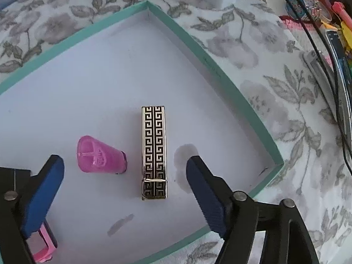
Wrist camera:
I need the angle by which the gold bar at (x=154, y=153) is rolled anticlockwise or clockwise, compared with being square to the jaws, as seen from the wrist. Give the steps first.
Ends: upper (x=154, y=106); lower (x=153, y=200)
Axis, lower to upper (right, down, forward): [-0.04, -0.97, 0.25]
Fingers: [-0.26, -0.39, 0.88]
Result: 3 deg clockwise
